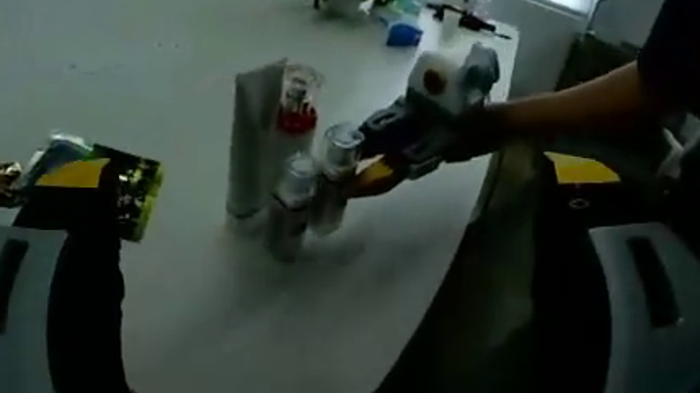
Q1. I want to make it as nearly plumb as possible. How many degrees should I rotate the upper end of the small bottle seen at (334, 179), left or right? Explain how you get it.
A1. Ends: upper (346, 122); lower (321, 234)
Axis, lower to upper (right, down, forward): (0.18, -0.74, -0.65)
Up: (0.24, -0.68, -0.69)
Result: turn it right by 4°

